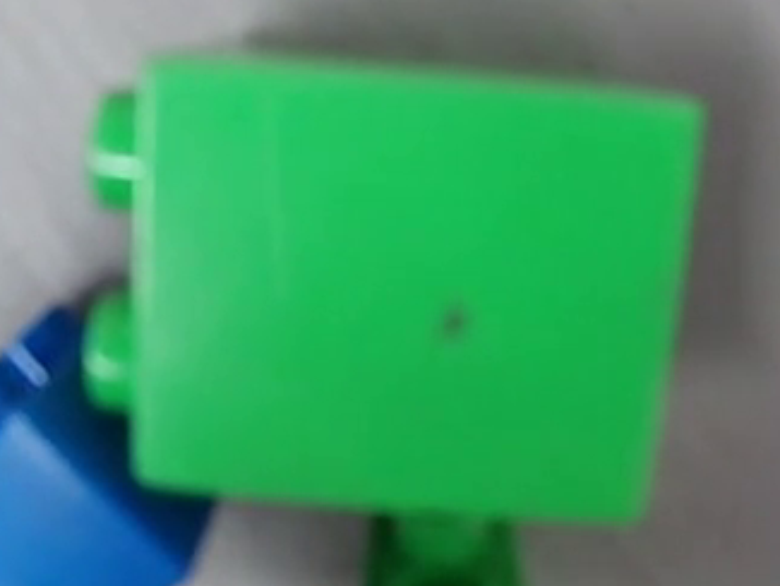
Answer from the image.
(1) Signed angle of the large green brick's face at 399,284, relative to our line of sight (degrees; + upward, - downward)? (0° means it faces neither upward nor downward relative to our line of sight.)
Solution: -15
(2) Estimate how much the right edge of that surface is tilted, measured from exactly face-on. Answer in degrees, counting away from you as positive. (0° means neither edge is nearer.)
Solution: 0
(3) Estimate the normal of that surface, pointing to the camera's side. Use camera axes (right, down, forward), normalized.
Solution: x=-0.01, y=0.27, z=-0.96
